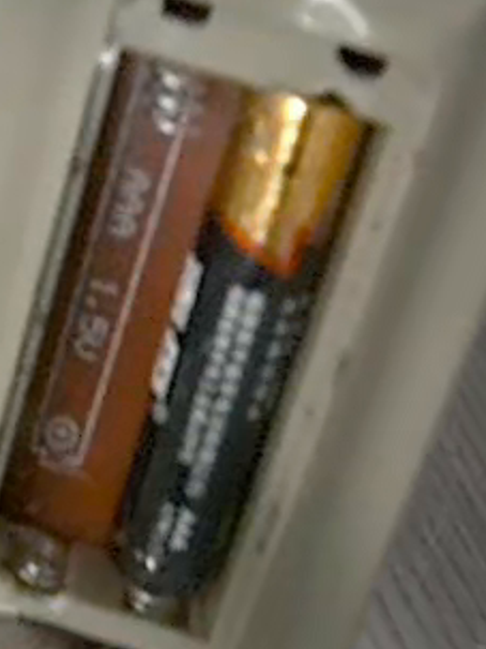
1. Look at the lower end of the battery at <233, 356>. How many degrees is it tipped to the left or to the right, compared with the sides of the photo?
left by 17°
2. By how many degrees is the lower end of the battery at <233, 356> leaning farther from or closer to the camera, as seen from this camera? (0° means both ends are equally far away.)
farther by 22°
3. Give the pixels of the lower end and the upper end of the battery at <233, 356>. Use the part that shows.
<155, 616> and <311, 93>
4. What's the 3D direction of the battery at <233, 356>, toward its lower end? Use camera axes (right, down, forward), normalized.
(-0.28, 0.90, 0.34)
